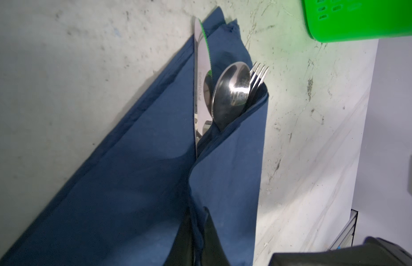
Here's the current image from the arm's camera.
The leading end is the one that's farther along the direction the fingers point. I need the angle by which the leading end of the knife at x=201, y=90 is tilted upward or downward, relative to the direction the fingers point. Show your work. Ends: upper x=202, y=17; lower x=201, y=150
Axis, lower to upper (right, down, forward): x=0.02, y=-0.99, z=-0.15
Fingers: x=-0.05, y=-0.46, z=0.89
Result: up by 71 deg
